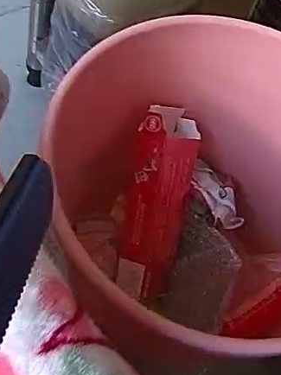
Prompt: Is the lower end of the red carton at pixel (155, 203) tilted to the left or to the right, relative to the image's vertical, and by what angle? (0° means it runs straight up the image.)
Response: 11° left

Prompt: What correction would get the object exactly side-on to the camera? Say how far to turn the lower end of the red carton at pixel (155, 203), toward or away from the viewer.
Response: Turn it 14° toward the viewer

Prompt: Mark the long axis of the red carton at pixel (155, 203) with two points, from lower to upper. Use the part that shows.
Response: (136, 299) and (175, 107)

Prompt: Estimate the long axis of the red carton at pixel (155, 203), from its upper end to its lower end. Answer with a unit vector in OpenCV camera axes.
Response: (-0.19, 0.96, 0.20)

